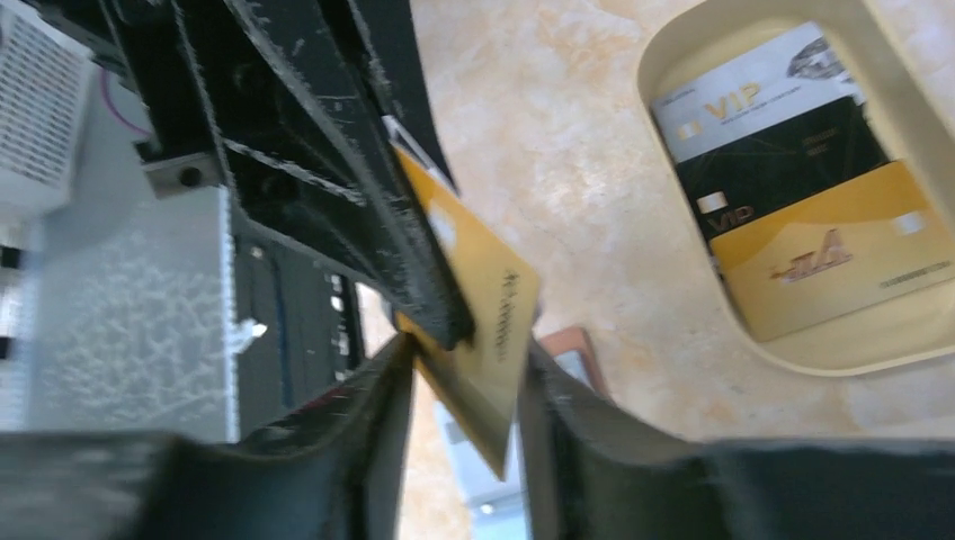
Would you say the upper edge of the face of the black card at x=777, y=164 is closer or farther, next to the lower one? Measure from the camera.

farther

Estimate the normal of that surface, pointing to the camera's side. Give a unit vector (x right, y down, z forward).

[-0.48, -0.24, -0.85]

